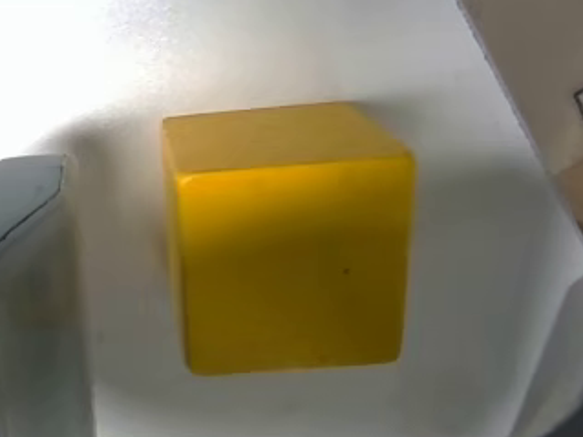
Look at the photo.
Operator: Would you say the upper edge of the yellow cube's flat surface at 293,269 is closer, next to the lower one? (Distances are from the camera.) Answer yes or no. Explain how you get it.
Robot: Normal (right, down, forward): (0.25, 0.34, -0.91)
Result: yes
